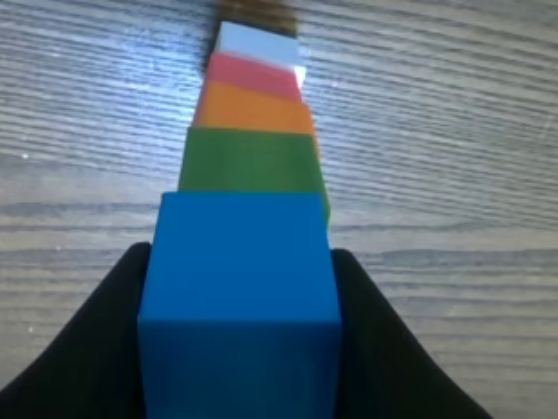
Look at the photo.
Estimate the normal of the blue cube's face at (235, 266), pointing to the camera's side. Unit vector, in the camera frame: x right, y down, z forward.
[0.06, -0.74, -0.67]
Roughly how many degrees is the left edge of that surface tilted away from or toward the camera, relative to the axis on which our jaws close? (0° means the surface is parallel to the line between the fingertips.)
toward by 4 deg
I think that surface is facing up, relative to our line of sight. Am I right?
yes
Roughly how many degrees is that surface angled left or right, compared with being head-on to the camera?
right by 2 deg
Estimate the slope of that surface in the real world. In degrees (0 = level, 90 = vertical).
82 deg
